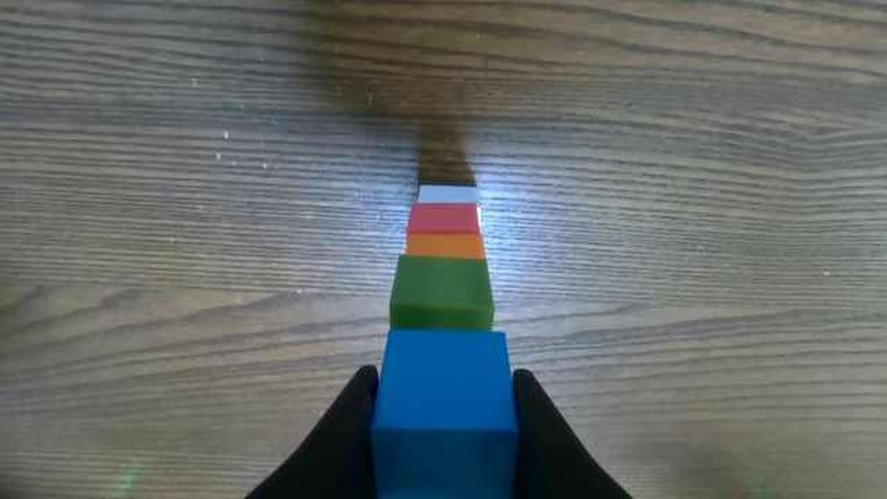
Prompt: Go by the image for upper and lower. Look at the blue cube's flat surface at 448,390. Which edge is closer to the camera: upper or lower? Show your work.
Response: Normal (right, down, forward): x=0.01, y=-0.84, z=-0.54
Result: lower

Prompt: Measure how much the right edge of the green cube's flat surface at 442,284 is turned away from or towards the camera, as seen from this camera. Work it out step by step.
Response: Normal (right, down, forward): x=0.06, y=-0.83, z=-0.55
Result: away by 6°

